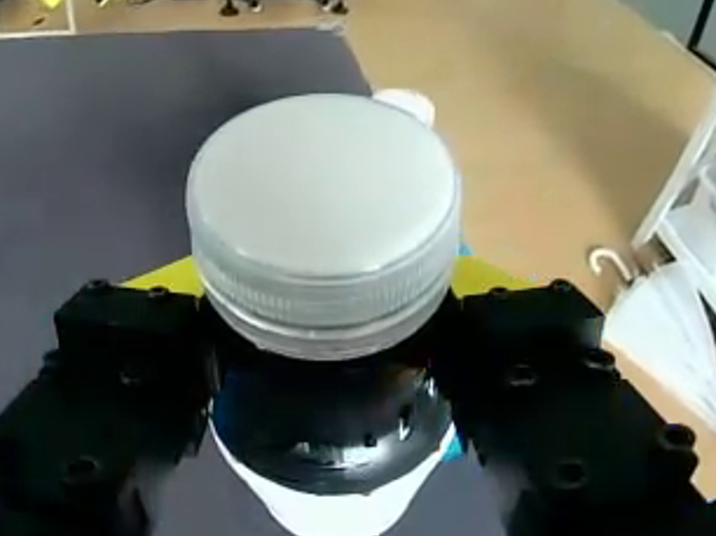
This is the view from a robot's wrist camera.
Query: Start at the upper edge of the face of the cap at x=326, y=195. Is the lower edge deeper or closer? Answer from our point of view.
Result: Closer
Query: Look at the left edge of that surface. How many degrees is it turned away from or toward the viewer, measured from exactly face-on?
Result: Away from the viewer by 3 degrees
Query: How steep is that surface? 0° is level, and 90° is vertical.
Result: 11 degrees
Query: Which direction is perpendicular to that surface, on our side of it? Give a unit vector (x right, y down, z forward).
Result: x=0.01, y=-0.48, z=-0.88
